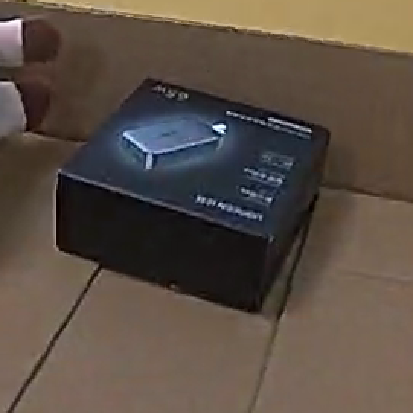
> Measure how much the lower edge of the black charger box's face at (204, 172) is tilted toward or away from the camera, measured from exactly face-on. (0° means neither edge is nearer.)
Toward by 55°.
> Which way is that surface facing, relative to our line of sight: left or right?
Right.
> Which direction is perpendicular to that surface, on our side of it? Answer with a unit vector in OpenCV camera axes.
[0.10, -0.79, -0.60]
